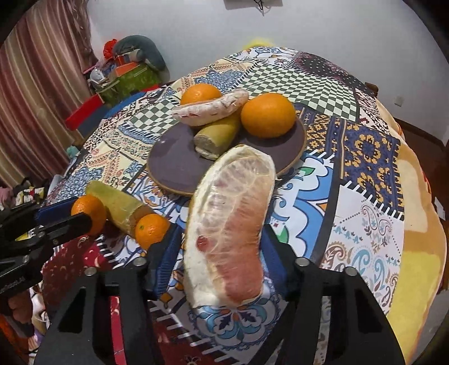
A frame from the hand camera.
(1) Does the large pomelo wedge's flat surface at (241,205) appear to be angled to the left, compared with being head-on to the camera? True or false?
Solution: false
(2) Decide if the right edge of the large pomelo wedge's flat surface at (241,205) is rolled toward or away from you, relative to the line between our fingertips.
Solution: away
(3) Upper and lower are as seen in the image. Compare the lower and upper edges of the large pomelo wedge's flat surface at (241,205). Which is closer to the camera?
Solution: lower
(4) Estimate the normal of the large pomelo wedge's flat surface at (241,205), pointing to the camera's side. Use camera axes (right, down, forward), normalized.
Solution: [0.18, -0.29, -0.94]
